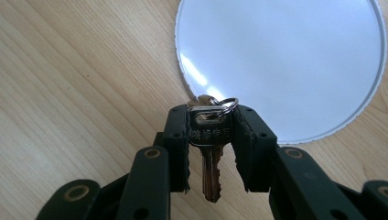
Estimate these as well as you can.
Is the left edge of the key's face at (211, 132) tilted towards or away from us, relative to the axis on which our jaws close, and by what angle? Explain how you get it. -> Normal (right, down, forward): (0.01, 0.00, -1.00)
Line between the fingertips: (1.00, 0.01, 0.01)
Result: 0 degrees
